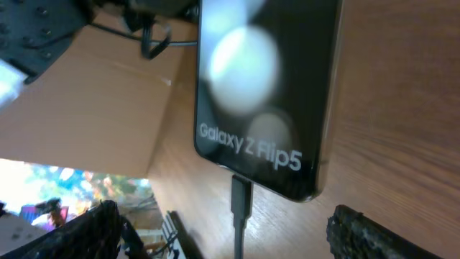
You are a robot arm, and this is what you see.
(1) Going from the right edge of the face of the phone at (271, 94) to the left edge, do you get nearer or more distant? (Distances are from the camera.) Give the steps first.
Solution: Normal (right, down, forward): x=-0.73, y=0.08, z=-0.68
Result: More distant.
